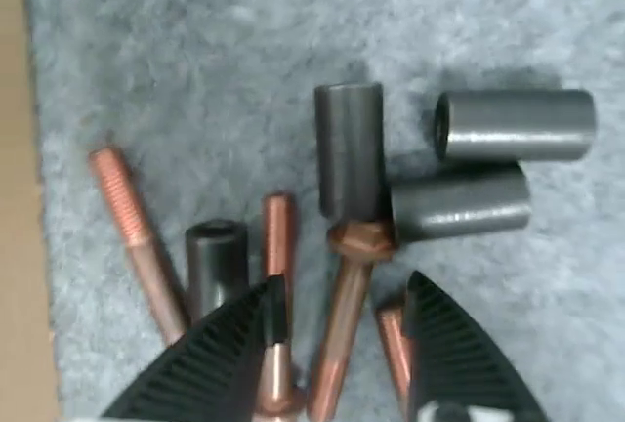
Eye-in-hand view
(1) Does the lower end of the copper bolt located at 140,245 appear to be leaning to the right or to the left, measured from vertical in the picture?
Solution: Right
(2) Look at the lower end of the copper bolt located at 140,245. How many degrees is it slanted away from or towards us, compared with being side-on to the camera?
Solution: 3° away
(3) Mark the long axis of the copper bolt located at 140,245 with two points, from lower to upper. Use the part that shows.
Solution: 178,340 and 101,148
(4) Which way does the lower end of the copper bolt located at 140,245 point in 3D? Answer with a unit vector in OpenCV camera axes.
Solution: [0.33, 0.94, 0.10]
